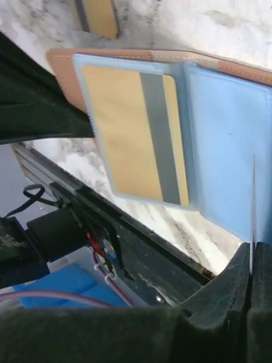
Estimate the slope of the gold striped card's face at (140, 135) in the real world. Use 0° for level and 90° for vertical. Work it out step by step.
Normal (right, down, forward): [-0.52, 0.53, -0.66]
Up: [-0.85, 0.39, -0.36]
Result: 27°

